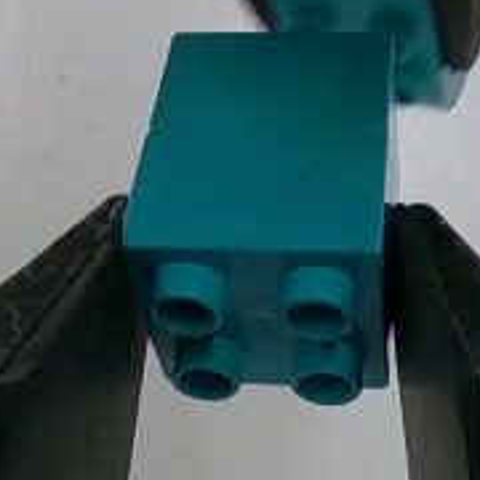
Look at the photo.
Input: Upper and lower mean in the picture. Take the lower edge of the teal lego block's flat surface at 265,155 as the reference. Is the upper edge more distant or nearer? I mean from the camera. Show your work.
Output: Normal (right, down, forward): x=-0.12, y=-0.59, z=-0.80
Result: more distant
